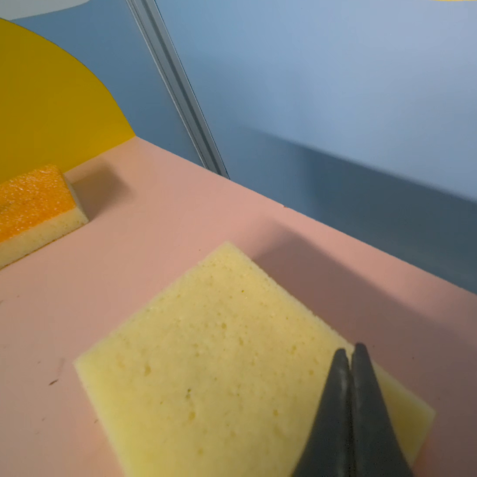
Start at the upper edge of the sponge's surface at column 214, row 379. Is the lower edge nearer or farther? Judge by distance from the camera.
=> Nearer.
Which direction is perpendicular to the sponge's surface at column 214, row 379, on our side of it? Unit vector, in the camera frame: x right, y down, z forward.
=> (-0.27, -0.64, -0.72)
